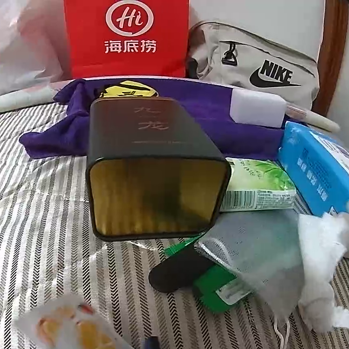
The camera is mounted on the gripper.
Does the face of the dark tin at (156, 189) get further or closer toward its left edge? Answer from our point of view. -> Closer
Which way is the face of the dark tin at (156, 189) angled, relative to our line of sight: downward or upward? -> Down
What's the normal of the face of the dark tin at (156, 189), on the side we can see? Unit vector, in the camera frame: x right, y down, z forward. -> x=0.22, y=0.55, z=-0.81
